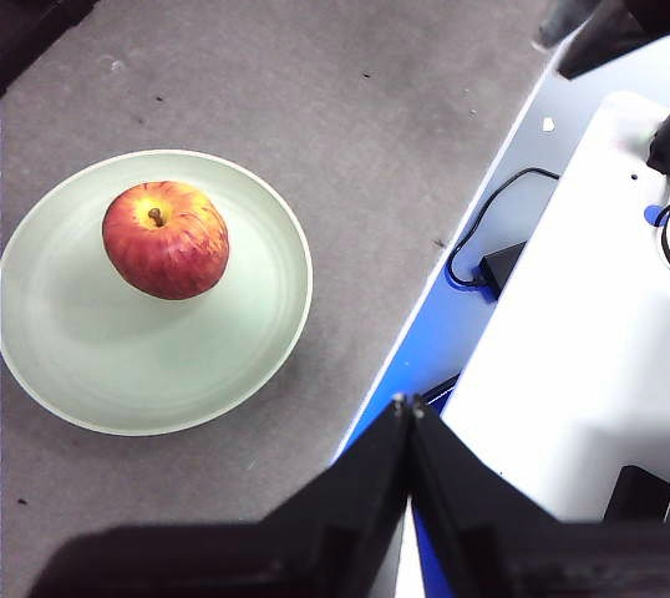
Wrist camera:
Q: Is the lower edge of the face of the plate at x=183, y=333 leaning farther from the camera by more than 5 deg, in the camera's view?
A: No.
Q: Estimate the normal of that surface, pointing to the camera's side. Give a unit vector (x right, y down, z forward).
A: [-0.05, -0.30, -0.95]
